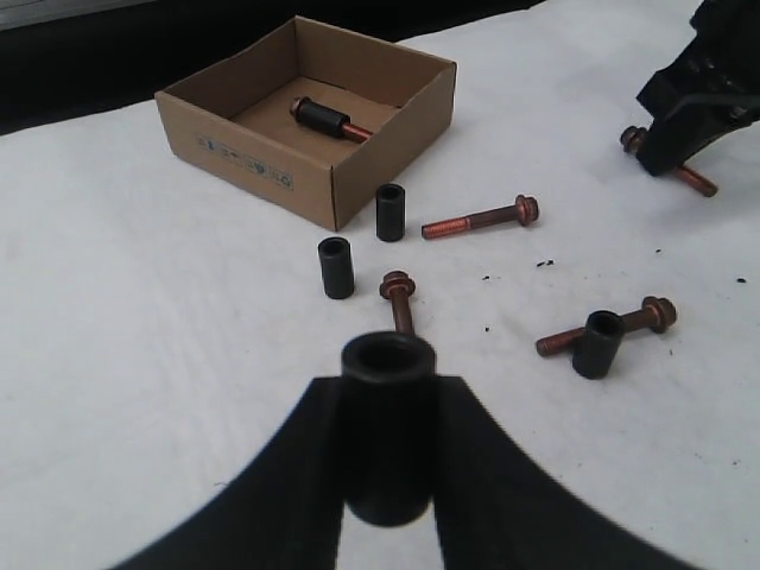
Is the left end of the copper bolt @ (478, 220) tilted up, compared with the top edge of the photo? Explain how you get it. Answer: Ends: left (421, 233); right (538, 207)
Result: No.
